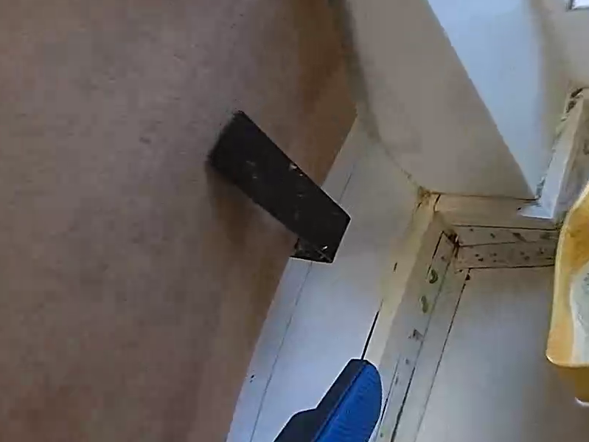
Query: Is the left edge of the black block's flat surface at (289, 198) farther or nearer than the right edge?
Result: nearer
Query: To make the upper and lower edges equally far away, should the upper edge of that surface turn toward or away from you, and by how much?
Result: turn it away from me by 4 degrees
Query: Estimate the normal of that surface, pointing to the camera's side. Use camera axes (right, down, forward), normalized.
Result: (0.63, 0.09, -0.77)
